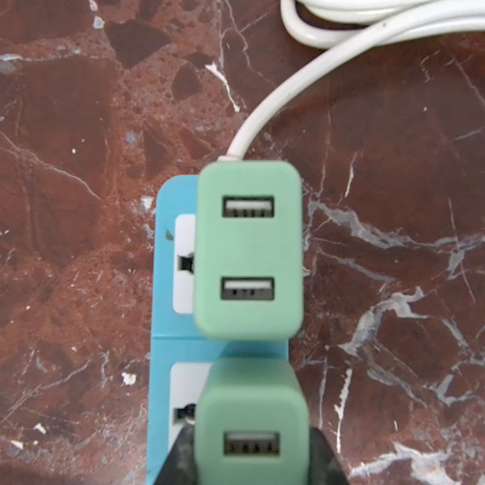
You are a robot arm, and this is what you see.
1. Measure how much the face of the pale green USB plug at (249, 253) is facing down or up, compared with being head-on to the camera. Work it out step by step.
Normal (right, down, forward): (-0.06, -0.13, -0.99)
Result: Up by 6°
